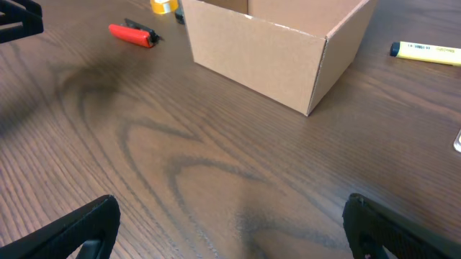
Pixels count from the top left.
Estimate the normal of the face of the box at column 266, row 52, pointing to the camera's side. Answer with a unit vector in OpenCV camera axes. [-0.63, 0.66, -0.41]
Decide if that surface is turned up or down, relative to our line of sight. Down
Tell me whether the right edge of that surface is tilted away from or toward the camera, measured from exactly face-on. Toward
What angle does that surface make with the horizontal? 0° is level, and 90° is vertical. 88°
